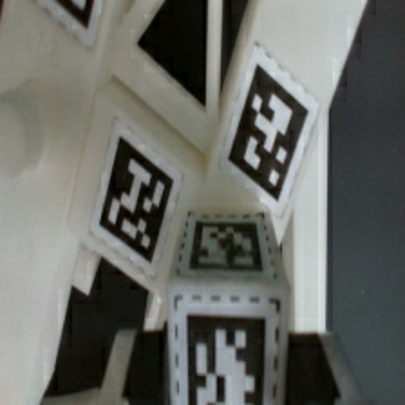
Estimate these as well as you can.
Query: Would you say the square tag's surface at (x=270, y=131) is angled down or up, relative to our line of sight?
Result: Down
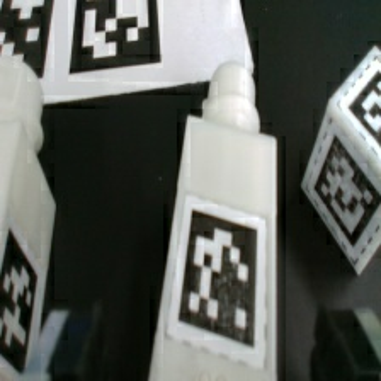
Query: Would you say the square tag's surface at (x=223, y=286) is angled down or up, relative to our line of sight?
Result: Up
